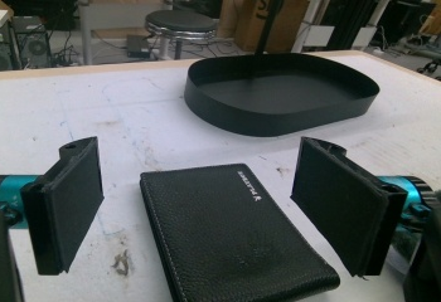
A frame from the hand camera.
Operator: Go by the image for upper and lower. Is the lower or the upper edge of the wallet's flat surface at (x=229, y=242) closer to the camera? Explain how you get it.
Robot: Normal (right, down, forward): (0.18, -0.78, -0.60)
Result: The lower edge
